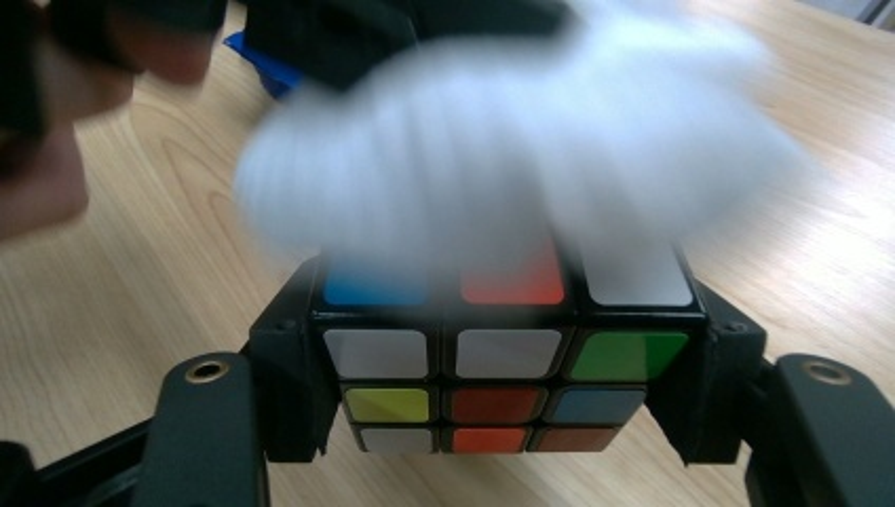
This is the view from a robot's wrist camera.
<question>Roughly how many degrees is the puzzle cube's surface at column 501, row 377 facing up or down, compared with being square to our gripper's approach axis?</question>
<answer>down by 27°</answer>
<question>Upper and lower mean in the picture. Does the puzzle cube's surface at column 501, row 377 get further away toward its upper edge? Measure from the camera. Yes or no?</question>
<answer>no</answer>
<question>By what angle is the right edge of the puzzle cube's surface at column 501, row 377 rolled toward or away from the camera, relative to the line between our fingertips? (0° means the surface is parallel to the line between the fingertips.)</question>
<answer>0°</answer>
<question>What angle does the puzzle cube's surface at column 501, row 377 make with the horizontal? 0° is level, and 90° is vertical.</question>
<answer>83°</answer>
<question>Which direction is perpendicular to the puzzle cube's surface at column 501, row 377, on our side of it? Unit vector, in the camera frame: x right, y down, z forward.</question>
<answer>[0.01, 0.69, -0.72]</answer>
